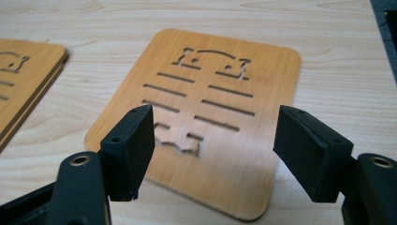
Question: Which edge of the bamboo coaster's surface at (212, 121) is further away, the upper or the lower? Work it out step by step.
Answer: Normal (right, down, forward): [-0.15, -0.49, -0.86]
Result: the upper edge

